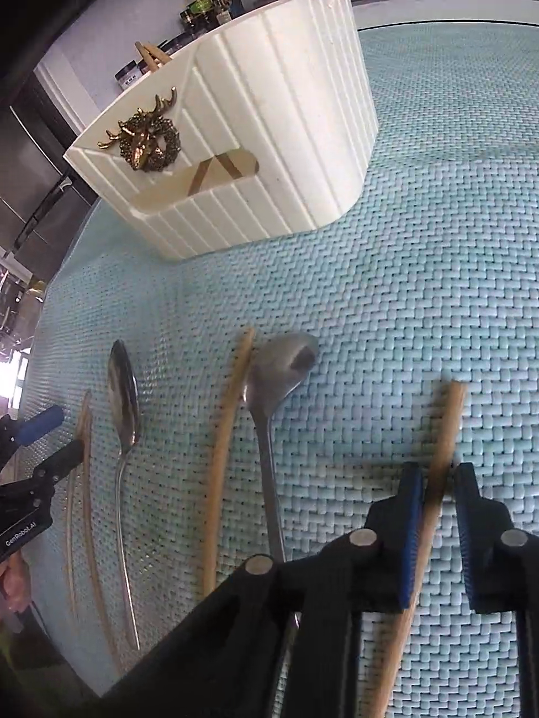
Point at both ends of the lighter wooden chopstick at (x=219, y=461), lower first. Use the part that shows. (x=209, y=598) and (x=251, y=327)
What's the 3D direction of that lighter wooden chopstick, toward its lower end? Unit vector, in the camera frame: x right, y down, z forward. (-0.26, 0.93, -0.25)
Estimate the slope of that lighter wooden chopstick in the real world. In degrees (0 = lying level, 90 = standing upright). 0 degrees.
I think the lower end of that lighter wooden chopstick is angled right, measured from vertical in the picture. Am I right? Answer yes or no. No.
